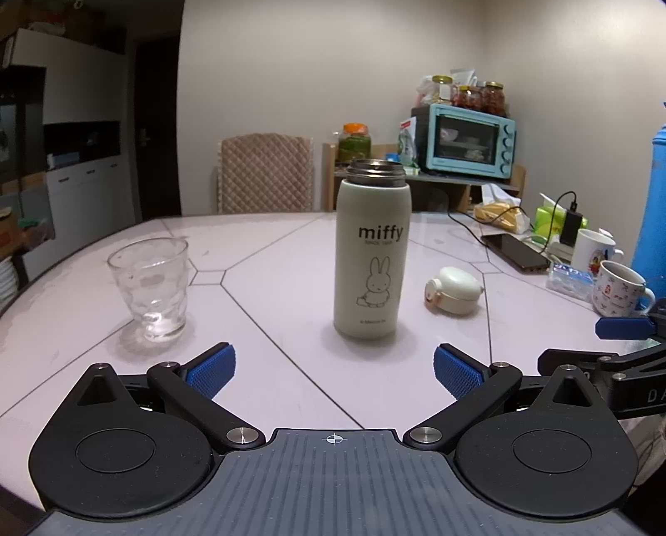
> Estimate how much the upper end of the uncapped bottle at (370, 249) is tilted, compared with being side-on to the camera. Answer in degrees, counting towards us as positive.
20
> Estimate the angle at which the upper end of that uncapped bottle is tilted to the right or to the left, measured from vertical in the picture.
right by 4°
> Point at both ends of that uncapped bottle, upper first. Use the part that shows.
(375, 159) and (363, 339)
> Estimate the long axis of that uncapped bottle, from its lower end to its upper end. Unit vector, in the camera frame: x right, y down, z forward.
(0.03, -0.93, -0.38)
